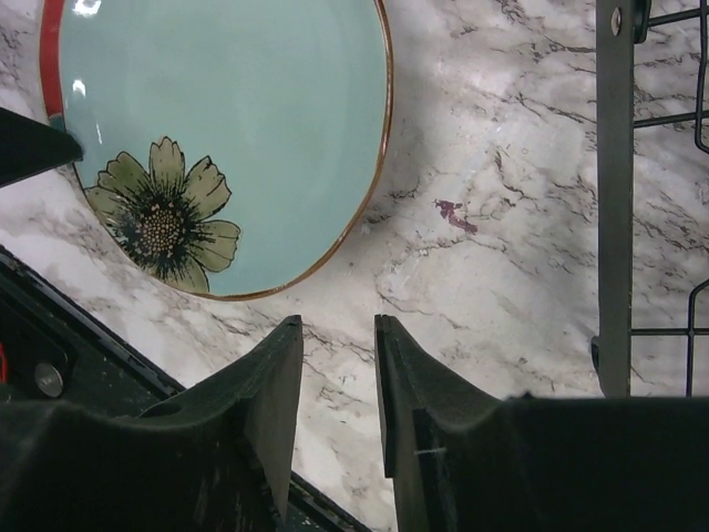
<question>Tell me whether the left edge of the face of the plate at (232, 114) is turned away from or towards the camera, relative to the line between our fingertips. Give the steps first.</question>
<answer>Normal (right, down, forward): [-0.37, 0.10, -0.92]
Line between the fingertips: [1.00, -0.02, -0.02]
Result: away</answer>
